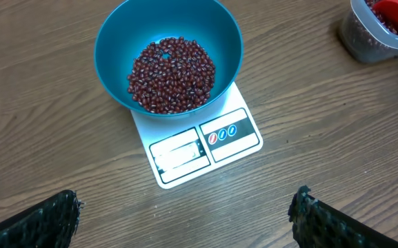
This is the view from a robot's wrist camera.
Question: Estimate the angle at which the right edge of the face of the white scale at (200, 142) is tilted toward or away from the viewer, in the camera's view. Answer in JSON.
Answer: {"direction": "away", "degrees": 4}

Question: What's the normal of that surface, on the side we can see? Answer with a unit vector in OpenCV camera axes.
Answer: [0.06, -0.18, -0.98]

